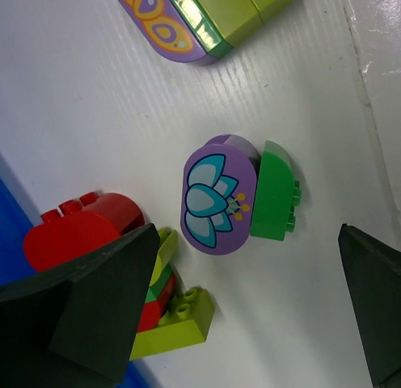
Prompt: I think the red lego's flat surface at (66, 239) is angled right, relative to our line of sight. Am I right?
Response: No.

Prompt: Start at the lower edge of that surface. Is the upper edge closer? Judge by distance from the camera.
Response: Yes.

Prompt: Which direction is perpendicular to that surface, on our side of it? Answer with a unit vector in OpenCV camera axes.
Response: [-0.24, 0.32, -0.92]

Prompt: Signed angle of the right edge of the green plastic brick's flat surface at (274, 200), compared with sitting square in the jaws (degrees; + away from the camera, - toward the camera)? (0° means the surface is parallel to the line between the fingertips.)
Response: -1

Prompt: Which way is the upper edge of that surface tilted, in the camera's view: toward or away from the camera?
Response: Toward.

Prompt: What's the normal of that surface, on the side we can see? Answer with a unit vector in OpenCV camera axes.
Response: [-0.19, 0.33, -0.92]

